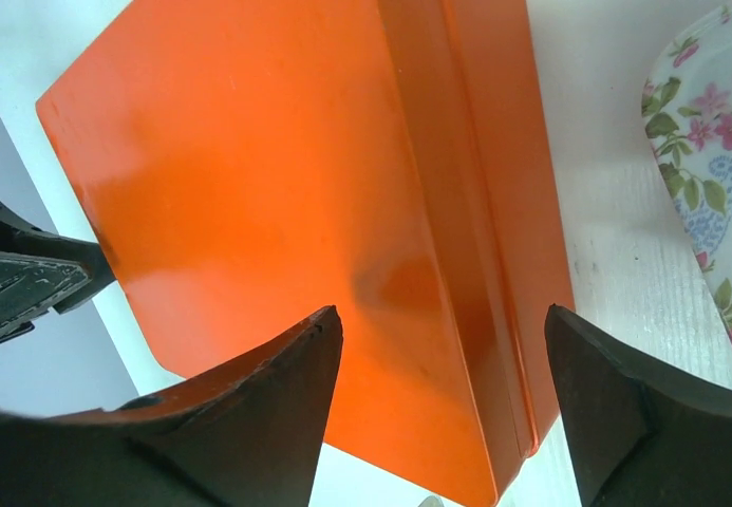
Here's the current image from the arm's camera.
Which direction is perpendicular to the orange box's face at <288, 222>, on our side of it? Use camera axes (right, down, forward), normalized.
(-0.71, 0.34, -0.61)
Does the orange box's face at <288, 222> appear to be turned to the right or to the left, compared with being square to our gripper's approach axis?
To the left.
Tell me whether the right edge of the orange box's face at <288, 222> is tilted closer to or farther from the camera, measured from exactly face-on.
Closer to the camera.
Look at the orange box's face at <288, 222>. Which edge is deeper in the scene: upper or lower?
The lower edge.
